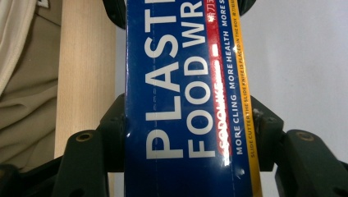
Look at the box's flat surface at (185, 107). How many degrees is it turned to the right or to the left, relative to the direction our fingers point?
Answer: 2° left
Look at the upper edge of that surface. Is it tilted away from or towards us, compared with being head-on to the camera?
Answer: away
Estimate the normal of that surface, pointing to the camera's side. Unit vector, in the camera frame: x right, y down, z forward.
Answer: x=-0.02, y=-0.20, z=-0.98
